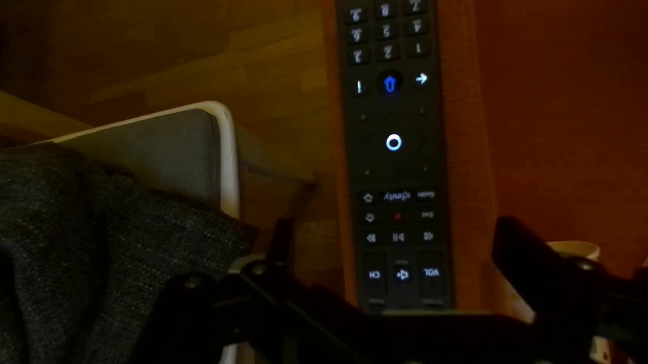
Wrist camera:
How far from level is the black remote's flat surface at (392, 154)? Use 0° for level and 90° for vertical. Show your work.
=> Normal (right, down, forward): x=-0.23, y=0.01, z=-0.97
Up: x=-0.34, y=-0.14, z=-0.93
Result: 11 degrees
